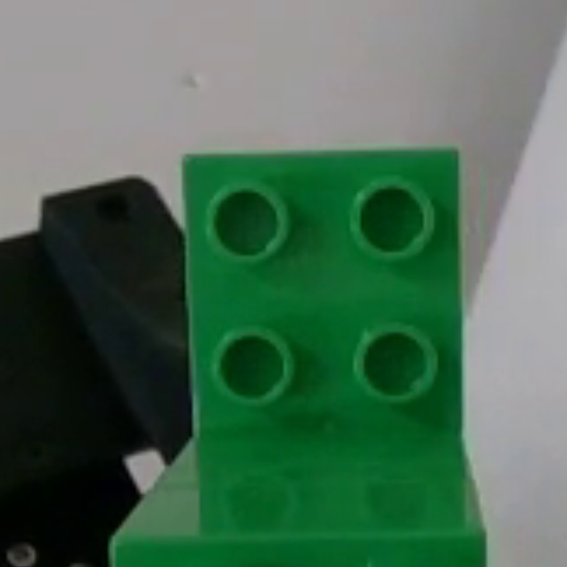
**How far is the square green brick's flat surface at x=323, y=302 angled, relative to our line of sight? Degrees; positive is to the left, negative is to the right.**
1

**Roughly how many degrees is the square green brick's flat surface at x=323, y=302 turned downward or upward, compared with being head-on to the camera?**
1 deg up

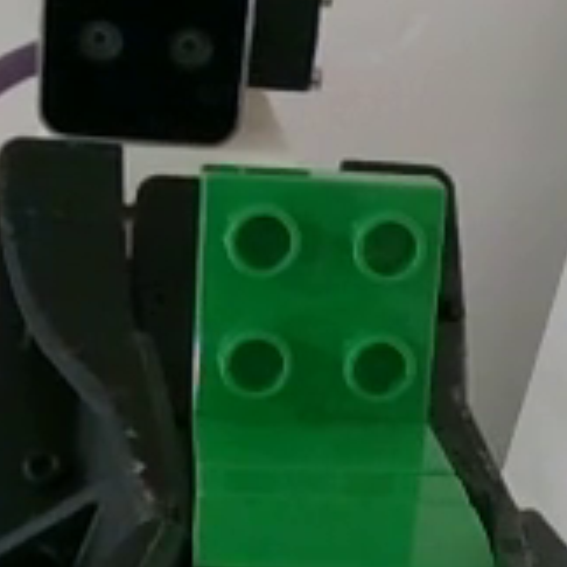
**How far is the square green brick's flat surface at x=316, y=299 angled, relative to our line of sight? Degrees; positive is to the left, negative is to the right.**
-2

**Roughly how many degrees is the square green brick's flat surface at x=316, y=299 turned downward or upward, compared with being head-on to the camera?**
3 deg up

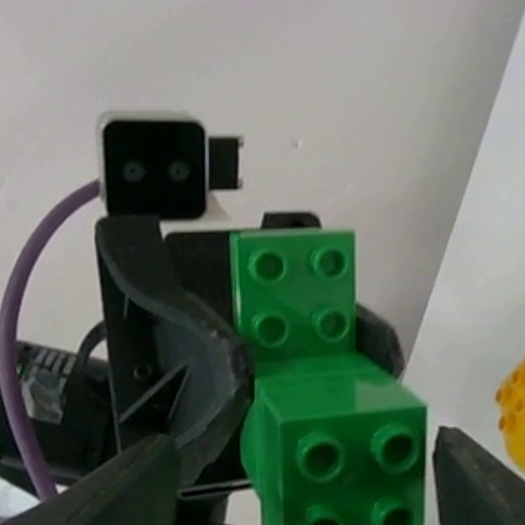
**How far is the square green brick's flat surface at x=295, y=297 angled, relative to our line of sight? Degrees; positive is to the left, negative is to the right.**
-6

